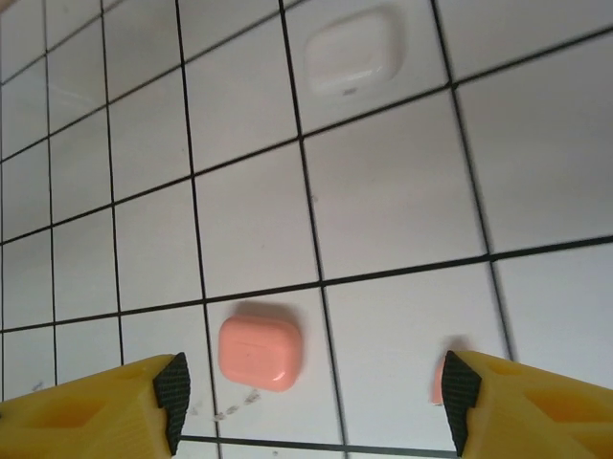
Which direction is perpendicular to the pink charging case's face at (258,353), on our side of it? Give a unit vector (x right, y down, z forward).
x=-0.33, y=-0.11, z=-0.94
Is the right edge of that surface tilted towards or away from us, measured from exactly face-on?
Towards us.
